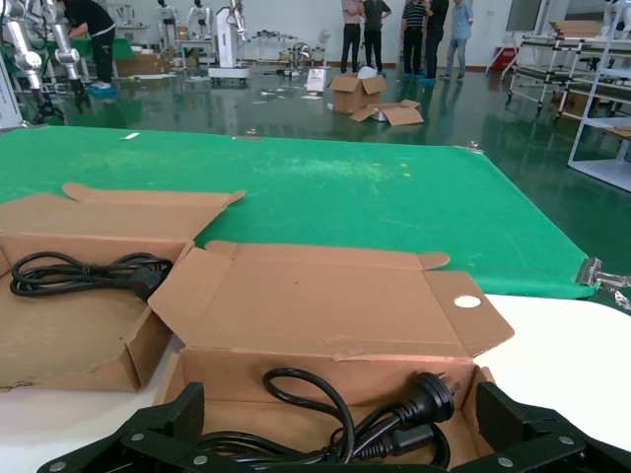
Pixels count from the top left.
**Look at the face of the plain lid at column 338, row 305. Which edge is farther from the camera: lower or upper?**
the upper edge

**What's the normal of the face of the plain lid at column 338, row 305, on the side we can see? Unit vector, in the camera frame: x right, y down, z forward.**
x=0.04, y=-0.92, z=-0.38

